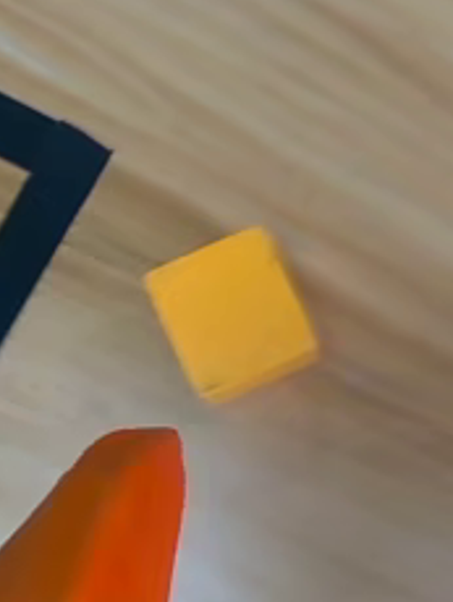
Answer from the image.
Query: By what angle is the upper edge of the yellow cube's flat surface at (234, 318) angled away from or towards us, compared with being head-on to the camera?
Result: 7 deg away from us
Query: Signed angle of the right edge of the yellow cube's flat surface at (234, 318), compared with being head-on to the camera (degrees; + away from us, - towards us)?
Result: -4
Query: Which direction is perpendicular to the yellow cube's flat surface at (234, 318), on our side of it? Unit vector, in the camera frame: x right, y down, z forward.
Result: [-0.07, -0.14, -0.99]
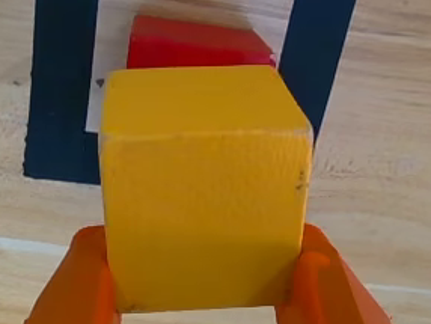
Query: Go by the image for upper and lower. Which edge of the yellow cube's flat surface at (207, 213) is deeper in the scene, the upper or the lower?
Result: the lower edge
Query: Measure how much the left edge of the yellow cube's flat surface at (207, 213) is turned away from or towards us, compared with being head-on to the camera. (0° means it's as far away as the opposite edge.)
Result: 7 deg towards us
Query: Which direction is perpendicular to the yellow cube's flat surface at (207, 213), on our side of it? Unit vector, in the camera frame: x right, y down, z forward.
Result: [0.12, 0.45, -0.89]
